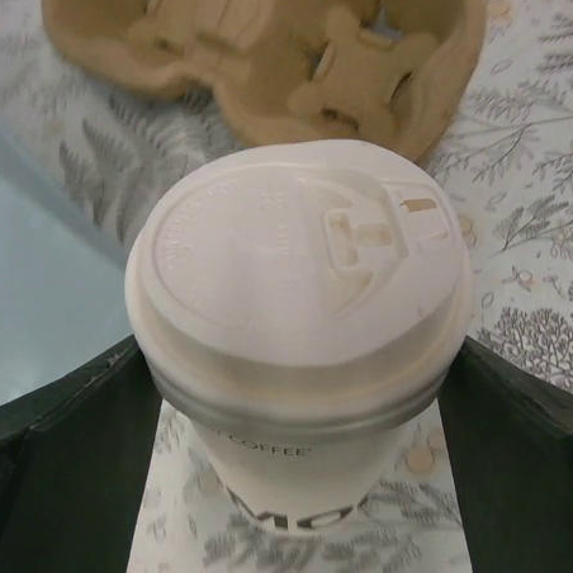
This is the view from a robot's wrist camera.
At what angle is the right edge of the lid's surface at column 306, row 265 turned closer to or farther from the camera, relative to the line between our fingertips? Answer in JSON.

{"direction": "farther", "degrees": 2}

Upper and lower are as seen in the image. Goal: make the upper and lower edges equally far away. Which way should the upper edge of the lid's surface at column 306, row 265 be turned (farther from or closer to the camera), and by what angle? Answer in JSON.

{"turn": "closer", "degrees": 40}

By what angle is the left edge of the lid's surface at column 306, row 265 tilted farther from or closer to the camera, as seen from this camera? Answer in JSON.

{"direction": "closer", "degrees": 2}

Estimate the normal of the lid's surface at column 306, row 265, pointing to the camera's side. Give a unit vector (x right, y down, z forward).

[0.00, -0.61, -0.79]

